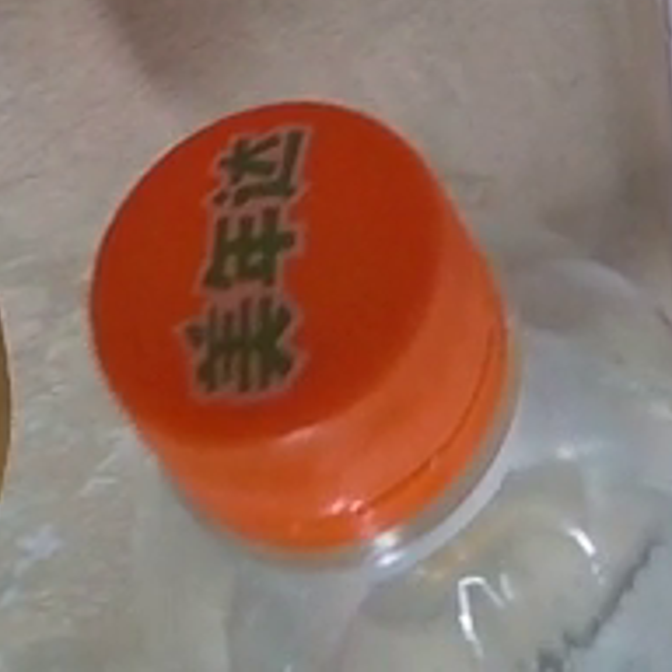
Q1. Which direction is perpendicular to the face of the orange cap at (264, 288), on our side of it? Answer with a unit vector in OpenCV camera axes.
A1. x=-0.24, y=-0.33, z=-0.91

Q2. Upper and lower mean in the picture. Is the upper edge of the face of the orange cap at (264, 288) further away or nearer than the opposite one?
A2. Further away.

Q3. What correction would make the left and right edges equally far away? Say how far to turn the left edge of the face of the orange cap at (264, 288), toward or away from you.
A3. Turn it 18° toward me.

